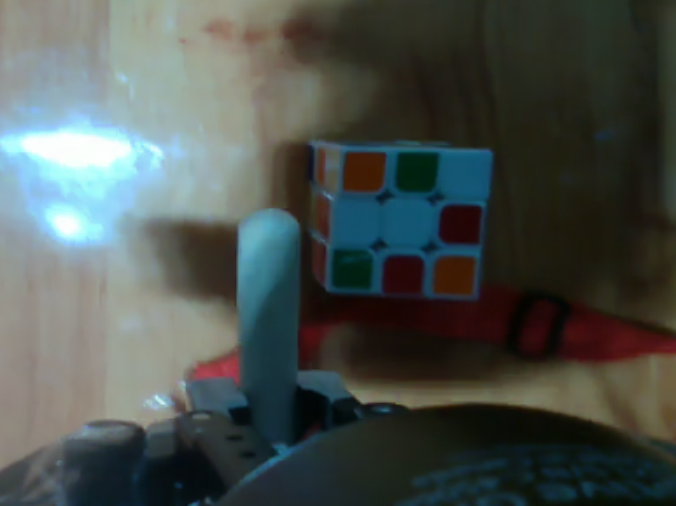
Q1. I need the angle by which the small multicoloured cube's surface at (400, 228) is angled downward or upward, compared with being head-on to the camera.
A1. down by 10°

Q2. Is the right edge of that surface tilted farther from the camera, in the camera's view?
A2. yep

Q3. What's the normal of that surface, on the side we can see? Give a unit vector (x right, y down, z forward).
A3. [0.19, 0.20, -0.96]

